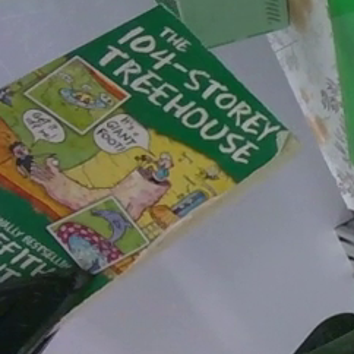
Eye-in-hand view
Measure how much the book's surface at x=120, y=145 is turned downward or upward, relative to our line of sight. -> up by 15°
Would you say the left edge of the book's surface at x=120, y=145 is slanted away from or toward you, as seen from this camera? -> away
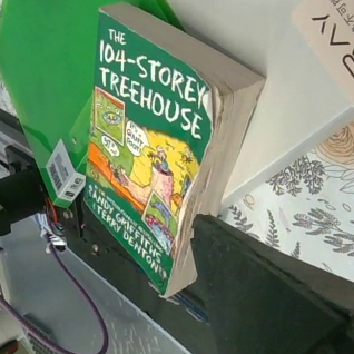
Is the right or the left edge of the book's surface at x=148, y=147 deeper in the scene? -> left
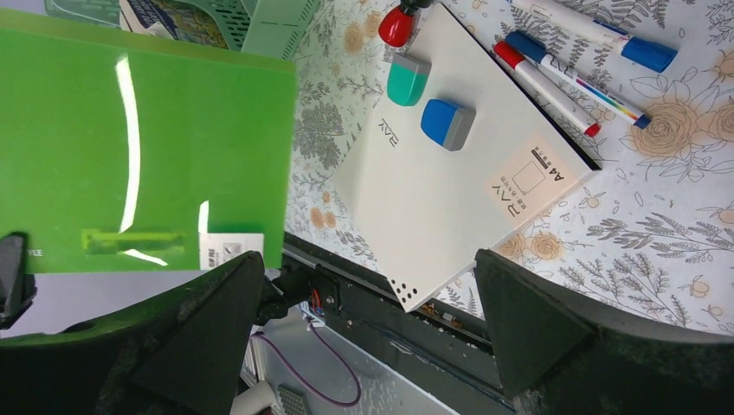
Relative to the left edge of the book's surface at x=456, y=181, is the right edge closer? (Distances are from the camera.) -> yes
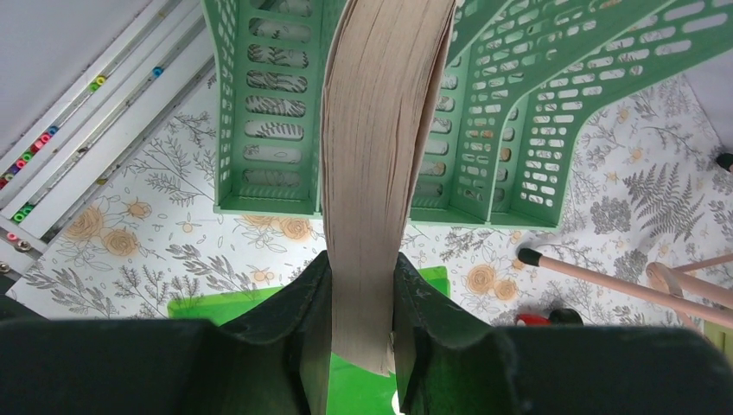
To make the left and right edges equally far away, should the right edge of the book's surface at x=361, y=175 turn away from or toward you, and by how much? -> turn it away from me by 3°
